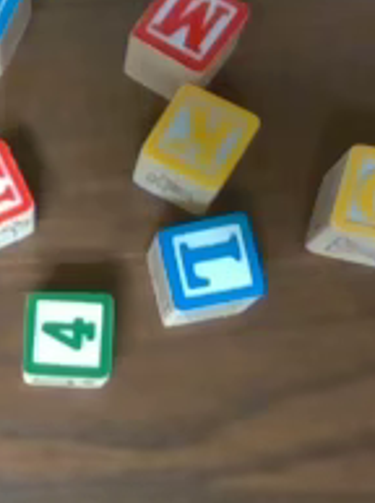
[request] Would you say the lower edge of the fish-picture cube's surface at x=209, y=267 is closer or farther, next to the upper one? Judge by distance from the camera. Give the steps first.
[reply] Normal (right, down, forward): x=0.14, y=-0.25, z=-0.96
Result: closer
